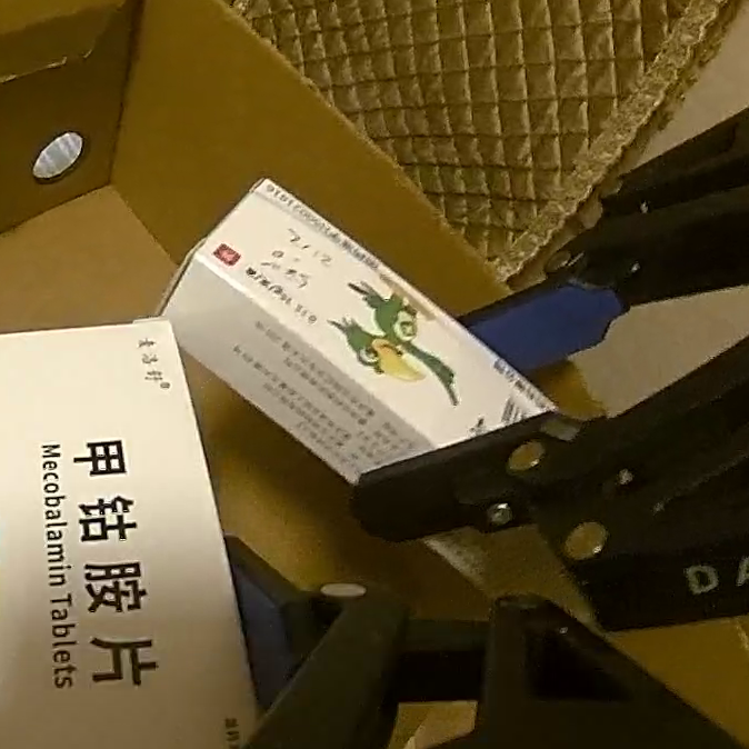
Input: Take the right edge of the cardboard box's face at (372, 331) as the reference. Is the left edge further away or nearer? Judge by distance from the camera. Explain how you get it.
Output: Normal (right, down, forward): x=0.50, y=-0.51, z=-0.70
Result: Nearer
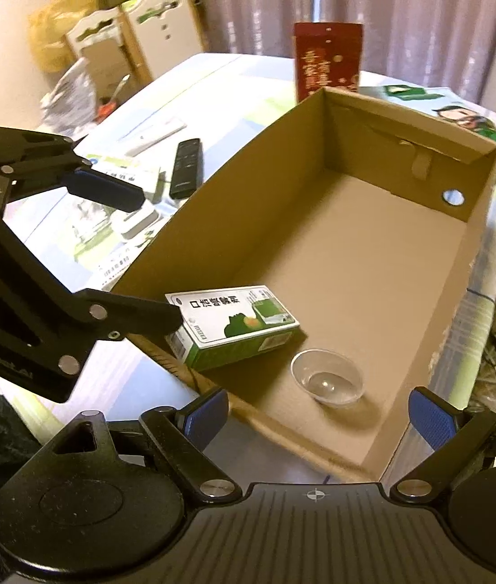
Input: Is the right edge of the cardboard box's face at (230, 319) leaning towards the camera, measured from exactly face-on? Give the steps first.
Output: Normal (right, down, forward): x=0.42, y=-0.75, z=-0.51
Result: No
